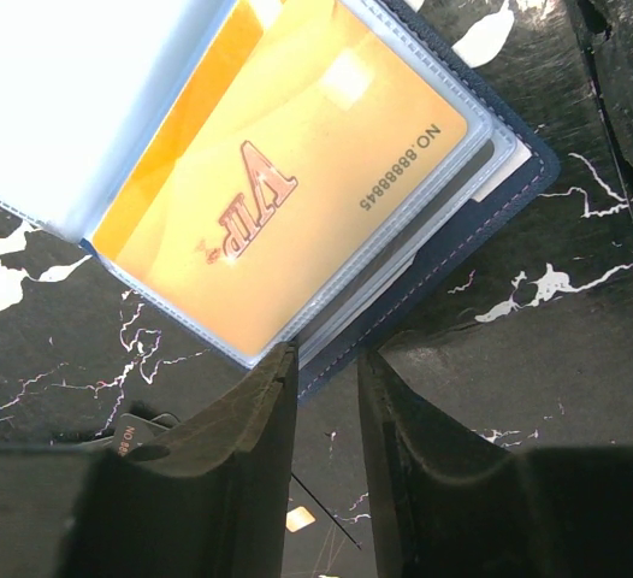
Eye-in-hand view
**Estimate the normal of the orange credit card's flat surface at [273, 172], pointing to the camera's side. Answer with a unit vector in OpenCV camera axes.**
x=-0.13, y=0.46, z=-0.88

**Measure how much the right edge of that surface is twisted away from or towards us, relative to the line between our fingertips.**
towards us by 6 deg

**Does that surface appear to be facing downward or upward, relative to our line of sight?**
downward

